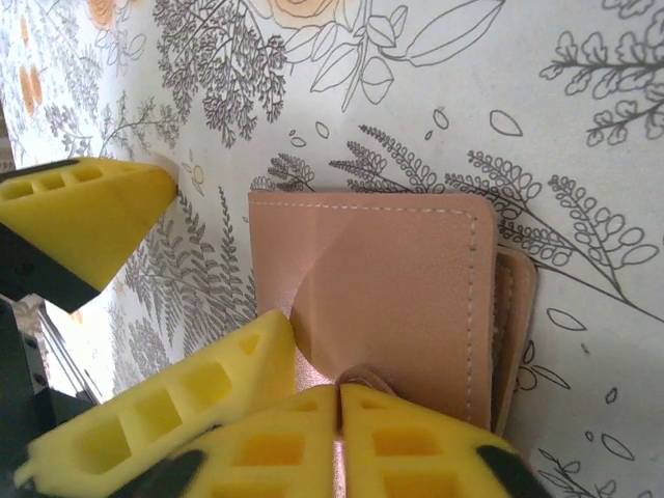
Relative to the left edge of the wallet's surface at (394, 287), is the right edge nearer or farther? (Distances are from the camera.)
nearer

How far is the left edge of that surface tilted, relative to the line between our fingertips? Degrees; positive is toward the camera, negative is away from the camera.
-44

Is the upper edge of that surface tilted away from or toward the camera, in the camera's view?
toward

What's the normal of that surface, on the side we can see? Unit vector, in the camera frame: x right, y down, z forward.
(-0.70, 0.17, -0.69)

